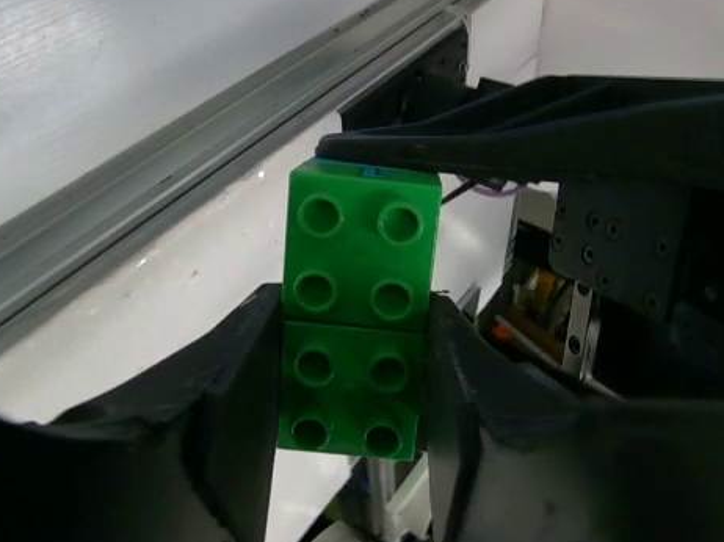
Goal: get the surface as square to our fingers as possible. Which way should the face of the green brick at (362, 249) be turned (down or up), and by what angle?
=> Turn it 40 degrees down
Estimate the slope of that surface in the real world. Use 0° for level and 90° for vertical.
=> 60 degrees
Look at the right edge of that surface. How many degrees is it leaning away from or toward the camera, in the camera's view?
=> 3 degrees toward
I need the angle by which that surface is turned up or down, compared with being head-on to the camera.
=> 12 degrees down
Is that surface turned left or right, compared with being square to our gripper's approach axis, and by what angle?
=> 1 degree left
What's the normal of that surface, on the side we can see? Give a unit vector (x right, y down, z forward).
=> (-0.04, 0.25, -0.97)
